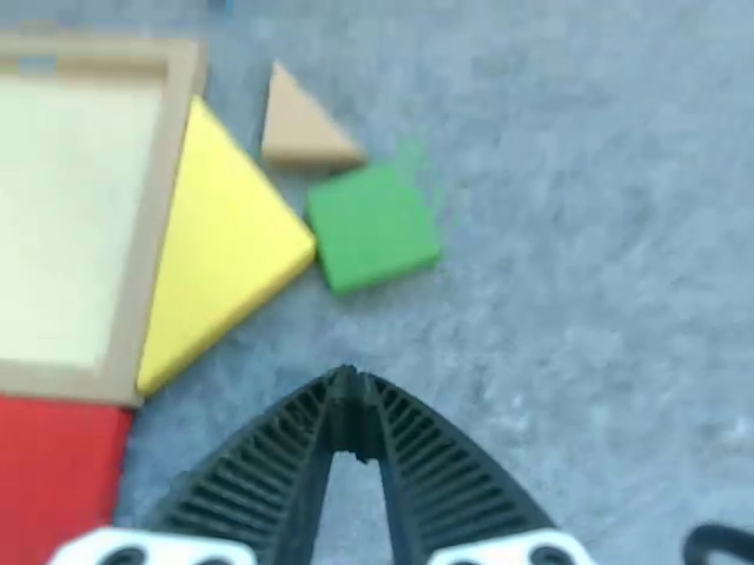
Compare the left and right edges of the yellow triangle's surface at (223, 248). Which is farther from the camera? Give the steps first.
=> Normal (right, down, forward): x=-0.12, y=-0.26, z=-0.96
Result: left
